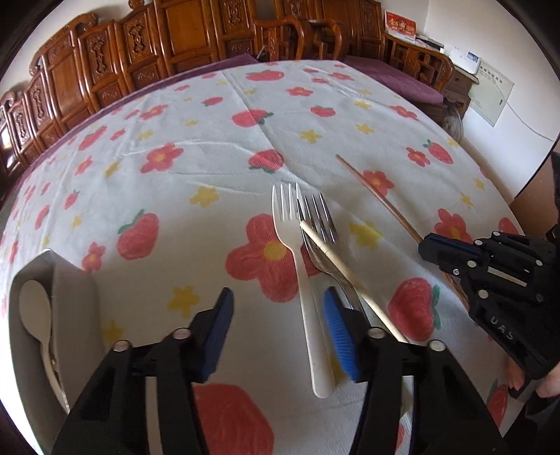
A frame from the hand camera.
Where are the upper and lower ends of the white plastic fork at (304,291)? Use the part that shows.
(278,183) and (327,397)

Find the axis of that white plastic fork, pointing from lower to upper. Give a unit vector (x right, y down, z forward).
[-0.18, -0.85, 0.50]

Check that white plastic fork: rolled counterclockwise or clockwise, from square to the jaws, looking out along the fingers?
Counterclockwise

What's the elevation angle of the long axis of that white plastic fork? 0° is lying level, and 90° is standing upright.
1°

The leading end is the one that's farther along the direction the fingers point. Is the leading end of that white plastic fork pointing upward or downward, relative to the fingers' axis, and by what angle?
Upward by 47°

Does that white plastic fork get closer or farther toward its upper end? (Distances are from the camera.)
Farther

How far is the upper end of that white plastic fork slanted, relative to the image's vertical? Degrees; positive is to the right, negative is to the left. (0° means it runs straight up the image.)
-13

